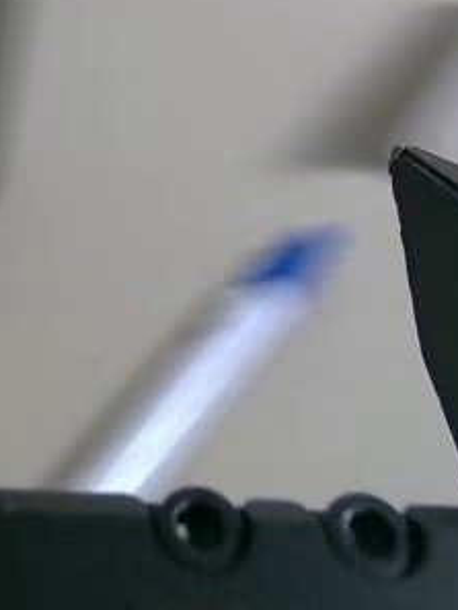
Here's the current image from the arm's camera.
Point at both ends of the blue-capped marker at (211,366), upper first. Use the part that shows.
(337,223) and (78,515)

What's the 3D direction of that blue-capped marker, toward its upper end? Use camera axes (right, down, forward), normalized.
(0.53, -0.56, 0.64)

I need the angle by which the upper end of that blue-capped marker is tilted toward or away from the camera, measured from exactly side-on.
38° away from the camera

